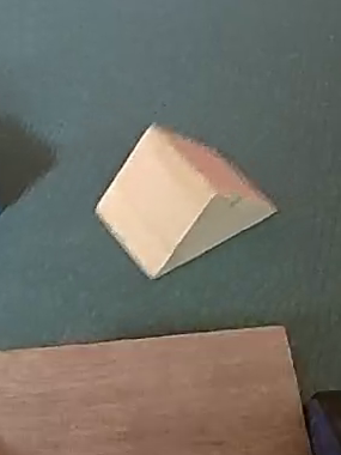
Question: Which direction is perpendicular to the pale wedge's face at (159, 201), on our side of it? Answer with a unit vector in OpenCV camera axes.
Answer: x=-0.63, y=-0.11, z=-0.77

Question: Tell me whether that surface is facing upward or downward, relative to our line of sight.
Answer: up

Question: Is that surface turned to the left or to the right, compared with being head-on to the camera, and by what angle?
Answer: 40 degrees left

